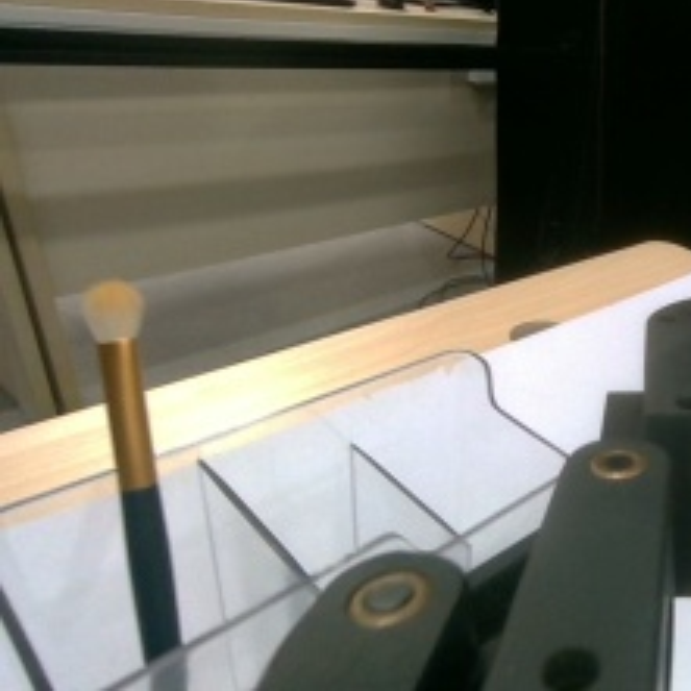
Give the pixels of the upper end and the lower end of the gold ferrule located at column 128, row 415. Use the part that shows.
column 117, row 341 and column 139, row 489

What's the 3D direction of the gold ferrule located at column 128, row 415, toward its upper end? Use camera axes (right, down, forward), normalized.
[-0.13, -0.99, -0.02]

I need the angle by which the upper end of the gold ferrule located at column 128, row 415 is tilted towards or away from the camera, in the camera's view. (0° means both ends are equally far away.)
4 deg towards

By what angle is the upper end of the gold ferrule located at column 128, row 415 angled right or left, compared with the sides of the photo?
8 deg left

